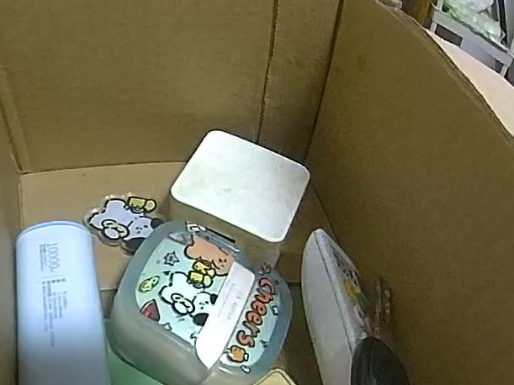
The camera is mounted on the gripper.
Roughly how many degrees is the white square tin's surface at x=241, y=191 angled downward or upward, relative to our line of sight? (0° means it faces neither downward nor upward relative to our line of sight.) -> upward by 45°
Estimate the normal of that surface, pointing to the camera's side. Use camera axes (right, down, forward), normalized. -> (0.21, -0.70, -0.68)
